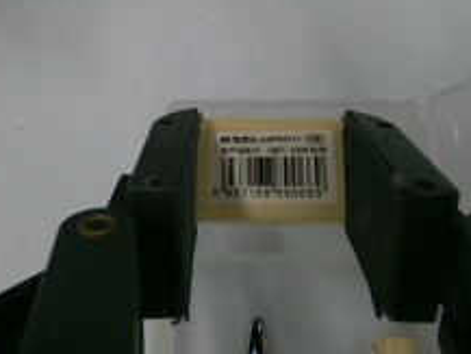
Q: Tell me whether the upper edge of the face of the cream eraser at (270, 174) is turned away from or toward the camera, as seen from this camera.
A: Away
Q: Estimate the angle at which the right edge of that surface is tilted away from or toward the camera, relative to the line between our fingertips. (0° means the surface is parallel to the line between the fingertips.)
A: Toward by 4°
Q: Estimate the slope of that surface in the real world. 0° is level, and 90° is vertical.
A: 5°
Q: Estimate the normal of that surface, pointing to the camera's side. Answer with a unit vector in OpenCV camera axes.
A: x=-0.04, y=-0.14, z=-0.99
